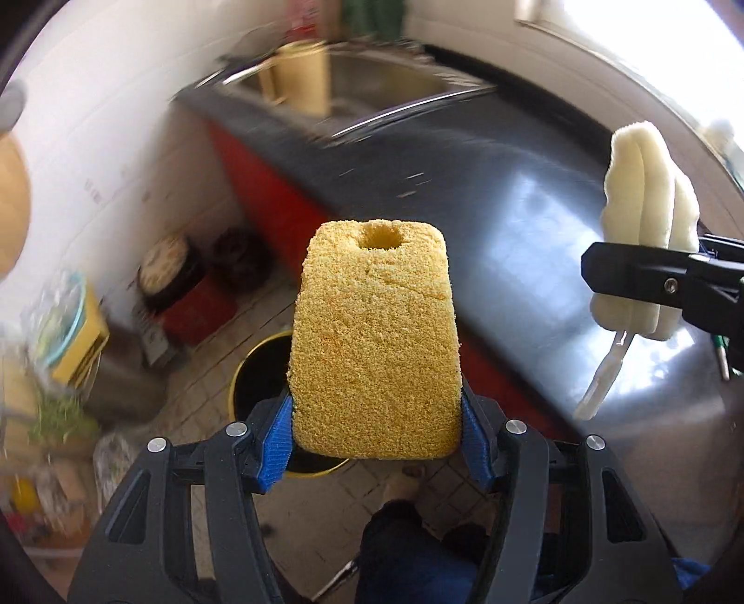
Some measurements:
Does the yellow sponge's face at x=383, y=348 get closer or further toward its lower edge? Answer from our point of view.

closer

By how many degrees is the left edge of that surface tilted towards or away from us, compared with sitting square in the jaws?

towards by 1°

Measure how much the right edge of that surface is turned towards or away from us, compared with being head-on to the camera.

away by 4°

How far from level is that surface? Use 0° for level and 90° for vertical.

2°

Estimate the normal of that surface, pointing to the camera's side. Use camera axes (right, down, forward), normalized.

(0.02, -0.43, -0.90)

